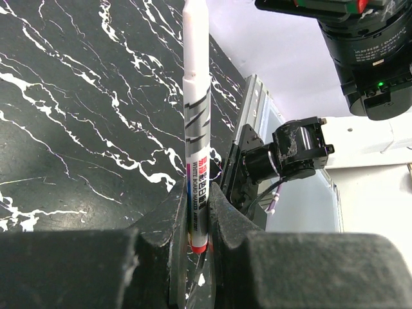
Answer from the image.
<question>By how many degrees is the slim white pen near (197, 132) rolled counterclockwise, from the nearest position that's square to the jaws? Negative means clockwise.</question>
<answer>0</answer>
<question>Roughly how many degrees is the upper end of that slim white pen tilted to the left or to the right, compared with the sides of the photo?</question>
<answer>0 degrees.</answer>
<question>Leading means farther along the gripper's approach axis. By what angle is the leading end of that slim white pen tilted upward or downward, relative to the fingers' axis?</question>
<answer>72 degrees upward.</answer>
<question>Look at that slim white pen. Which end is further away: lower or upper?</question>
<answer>The lower end.</answer>
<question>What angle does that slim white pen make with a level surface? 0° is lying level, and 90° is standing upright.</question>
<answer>36 degrees.</answer>
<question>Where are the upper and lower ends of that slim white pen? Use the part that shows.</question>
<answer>(197, 0) and (198, 253)</answer>
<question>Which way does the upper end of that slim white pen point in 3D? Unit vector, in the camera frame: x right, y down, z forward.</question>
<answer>(0.01, -0.86, -0.52)</answer>
